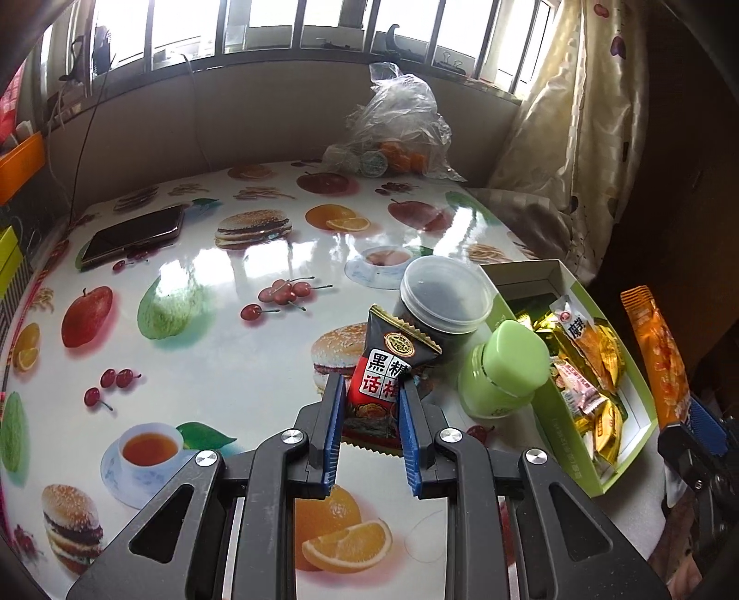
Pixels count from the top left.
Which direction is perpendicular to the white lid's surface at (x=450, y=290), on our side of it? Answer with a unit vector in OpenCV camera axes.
(0.14, -0.65, -0.75)
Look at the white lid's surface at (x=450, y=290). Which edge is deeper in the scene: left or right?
the right edge
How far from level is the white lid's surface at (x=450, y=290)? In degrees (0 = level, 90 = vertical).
2 degrees
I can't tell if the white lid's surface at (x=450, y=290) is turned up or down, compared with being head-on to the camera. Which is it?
up
